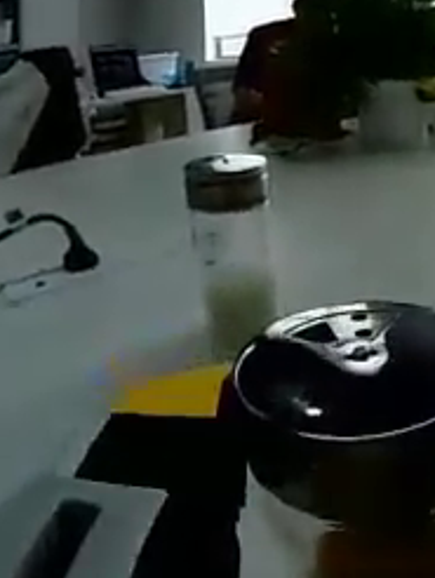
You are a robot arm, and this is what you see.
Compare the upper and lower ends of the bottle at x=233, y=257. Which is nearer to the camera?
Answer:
The upper end.
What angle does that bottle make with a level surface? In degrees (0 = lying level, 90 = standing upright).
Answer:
87 deg.
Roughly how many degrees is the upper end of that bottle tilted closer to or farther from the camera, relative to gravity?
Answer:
2 deg closer to the camera.
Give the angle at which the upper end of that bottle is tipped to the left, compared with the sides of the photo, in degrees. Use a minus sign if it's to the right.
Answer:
5
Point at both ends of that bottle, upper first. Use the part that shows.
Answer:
x=226, y=155 and x=244, y=358
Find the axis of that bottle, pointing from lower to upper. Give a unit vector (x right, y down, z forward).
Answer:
x=-0.09, y=-0.88, z=-0.47
